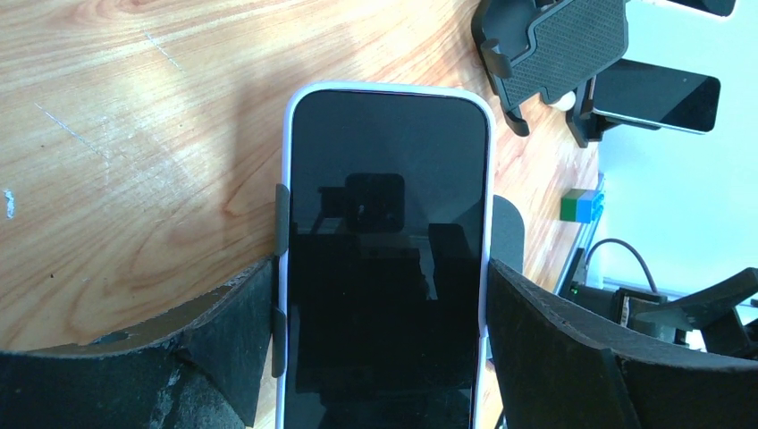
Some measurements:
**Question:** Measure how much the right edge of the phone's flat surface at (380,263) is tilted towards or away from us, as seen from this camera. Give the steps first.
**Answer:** Normal (right, down, forward): (0.10, 0.04, -0.99)
Result: Away from us by 6°.

